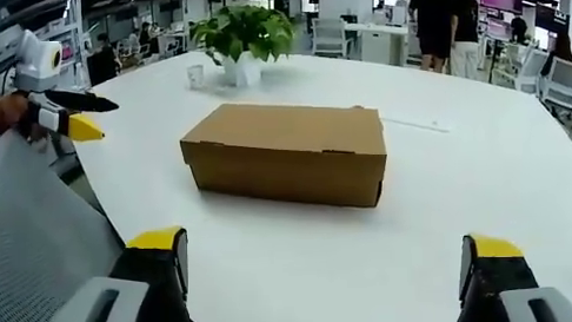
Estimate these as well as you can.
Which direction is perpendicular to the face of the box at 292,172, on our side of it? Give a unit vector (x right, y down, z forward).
x=-0.24, y=0.59, z=-0.77
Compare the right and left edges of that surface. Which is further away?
the left edge
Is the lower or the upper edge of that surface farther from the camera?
the lower edge
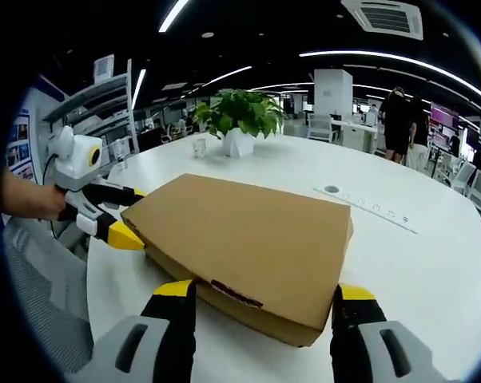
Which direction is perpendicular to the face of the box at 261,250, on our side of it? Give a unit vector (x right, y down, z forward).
x=-0.10, y=-0.88, z=-0.47
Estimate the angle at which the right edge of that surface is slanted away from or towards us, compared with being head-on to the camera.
3° towards us
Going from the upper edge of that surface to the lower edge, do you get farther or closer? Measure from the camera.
closer
